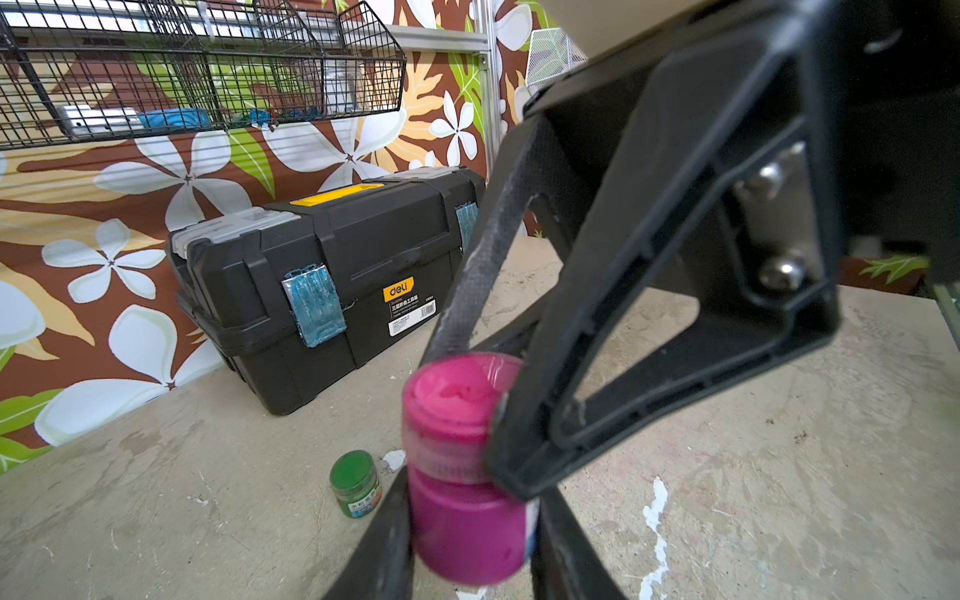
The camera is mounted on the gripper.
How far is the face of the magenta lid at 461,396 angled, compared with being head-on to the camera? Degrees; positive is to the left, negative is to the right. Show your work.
Normal (right, down, forward): x=-0.01, y=-0.92, z=-0.40
Result: 3
